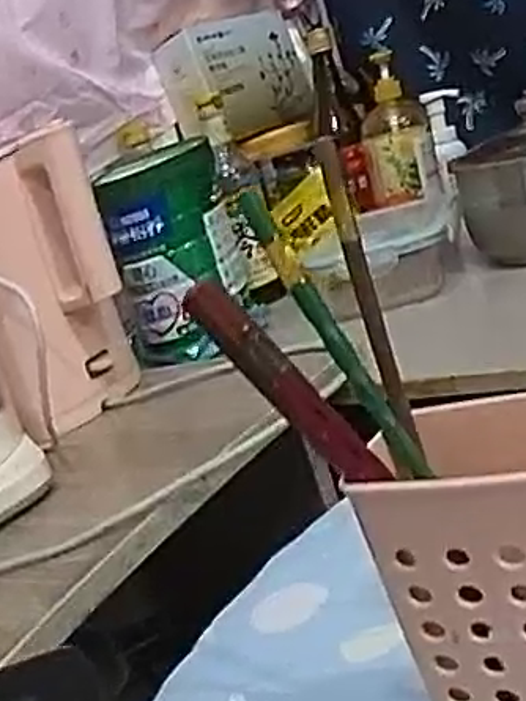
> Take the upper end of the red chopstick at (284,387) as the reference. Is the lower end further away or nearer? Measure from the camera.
further away
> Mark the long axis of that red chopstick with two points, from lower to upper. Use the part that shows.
(379,487) and (193,285)
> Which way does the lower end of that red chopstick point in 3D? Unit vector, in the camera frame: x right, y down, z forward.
x=0.67, y=0.70, z=0.23
